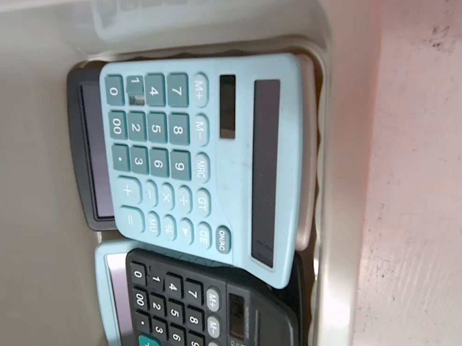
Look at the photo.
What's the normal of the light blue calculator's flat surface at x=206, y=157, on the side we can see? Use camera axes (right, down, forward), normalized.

(-0.42, 0.25, -0.87)

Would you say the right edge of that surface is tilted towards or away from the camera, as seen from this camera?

Towards the camera.

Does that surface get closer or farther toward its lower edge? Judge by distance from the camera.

Farther.

